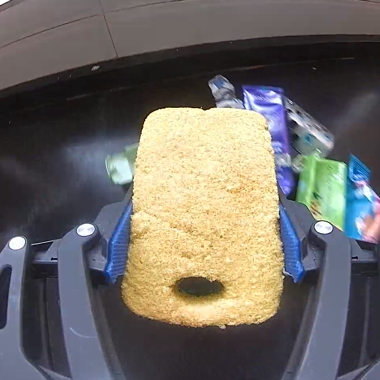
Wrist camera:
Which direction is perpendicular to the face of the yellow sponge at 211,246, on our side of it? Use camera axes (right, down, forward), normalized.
(-0.02, -0.11, -0.99)
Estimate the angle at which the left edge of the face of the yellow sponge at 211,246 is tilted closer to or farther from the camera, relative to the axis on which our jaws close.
1 degree closer to the camera
